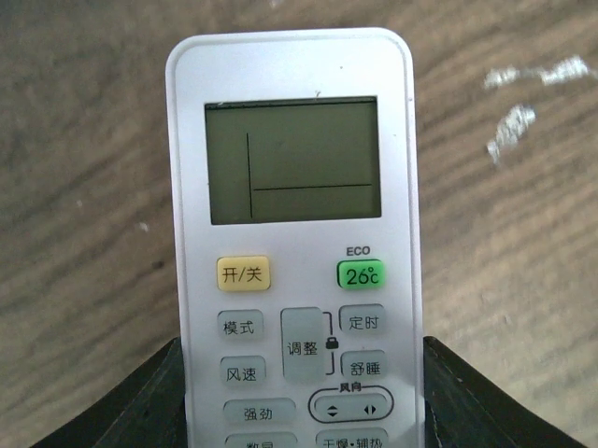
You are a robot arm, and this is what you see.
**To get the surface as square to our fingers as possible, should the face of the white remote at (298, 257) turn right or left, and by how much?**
Turn it left by 1°

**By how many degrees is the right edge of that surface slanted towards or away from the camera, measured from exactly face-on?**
0°

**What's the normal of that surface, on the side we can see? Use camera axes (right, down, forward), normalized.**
[0.00, 0.03, -1.00]

